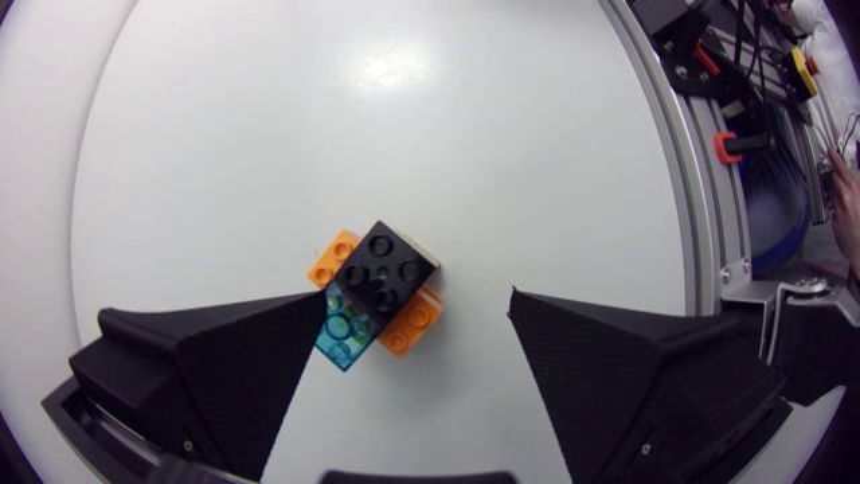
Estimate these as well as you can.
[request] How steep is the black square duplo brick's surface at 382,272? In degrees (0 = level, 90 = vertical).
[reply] 6°
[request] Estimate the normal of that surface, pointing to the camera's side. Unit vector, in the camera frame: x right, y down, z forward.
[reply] [0.06, -0.04, -1.00]
